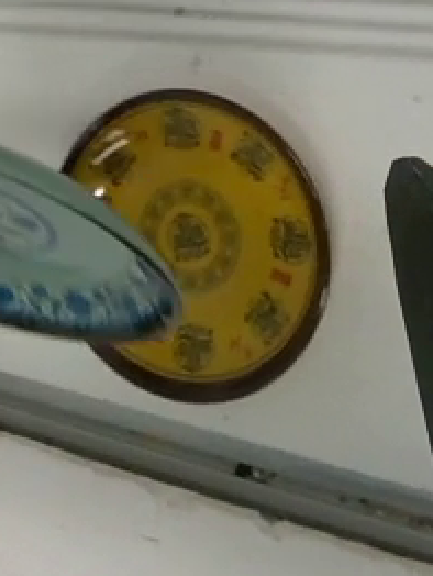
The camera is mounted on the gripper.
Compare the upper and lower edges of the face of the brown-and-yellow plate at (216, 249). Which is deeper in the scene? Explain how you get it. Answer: Normal (right, down, forward): (-0.42, 0.26, -0.87)
Result: lower
